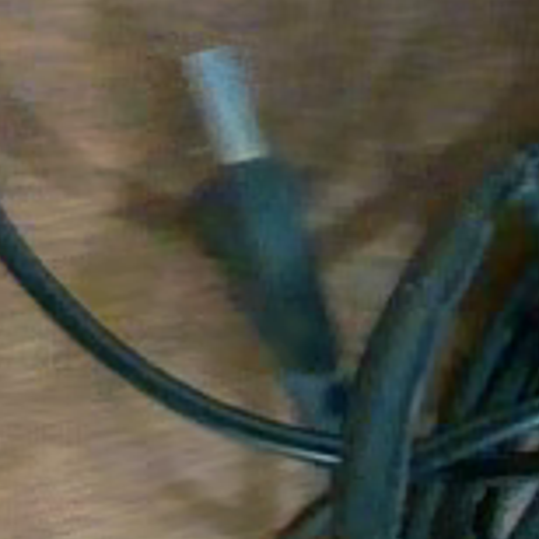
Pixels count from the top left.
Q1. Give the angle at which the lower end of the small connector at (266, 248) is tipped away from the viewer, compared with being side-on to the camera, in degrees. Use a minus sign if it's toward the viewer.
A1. 4

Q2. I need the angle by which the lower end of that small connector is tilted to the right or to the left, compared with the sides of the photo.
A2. 18 deg right

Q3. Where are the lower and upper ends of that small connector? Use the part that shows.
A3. (326, 431) and (202, 51)

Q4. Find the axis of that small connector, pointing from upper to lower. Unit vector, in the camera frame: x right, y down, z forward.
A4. [0.31, 0.95, 0.08]

